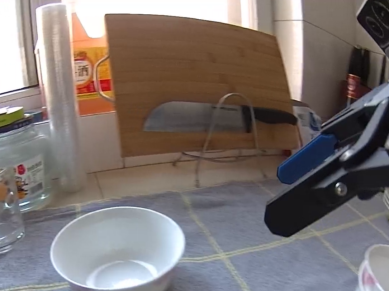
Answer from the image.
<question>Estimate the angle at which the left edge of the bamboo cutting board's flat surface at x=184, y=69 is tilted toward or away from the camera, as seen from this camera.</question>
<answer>toward by 25°</answer>
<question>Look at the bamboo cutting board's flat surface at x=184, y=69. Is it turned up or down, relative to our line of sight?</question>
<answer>up</answer>
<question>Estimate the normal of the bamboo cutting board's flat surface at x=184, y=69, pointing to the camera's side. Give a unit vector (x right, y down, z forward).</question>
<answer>(0.42, -0.11, -0.90)</answer>
